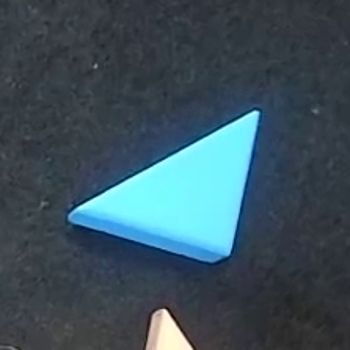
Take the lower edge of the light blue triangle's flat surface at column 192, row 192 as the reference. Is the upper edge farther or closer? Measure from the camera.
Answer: farther
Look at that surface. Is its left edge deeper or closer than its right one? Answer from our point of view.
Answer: closer
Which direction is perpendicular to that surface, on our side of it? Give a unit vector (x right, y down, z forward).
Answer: (0.33, -0.38, -0.87)
